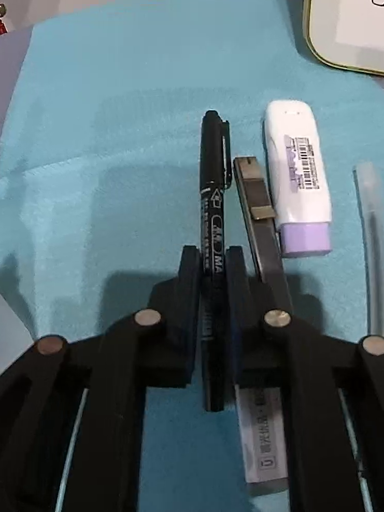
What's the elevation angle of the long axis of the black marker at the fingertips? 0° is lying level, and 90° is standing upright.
1 degree

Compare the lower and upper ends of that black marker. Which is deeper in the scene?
Upper

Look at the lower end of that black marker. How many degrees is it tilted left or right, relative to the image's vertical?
0 degrees

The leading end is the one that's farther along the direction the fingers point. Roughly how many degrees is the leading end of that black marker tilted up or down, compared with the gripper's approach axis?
43 degrees up

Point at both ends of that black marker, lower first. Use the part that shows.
(214, 411) and (214, 110)

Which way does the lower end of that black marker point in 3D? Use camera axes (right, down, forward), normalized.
(-0.03, 0.95, -0.30)

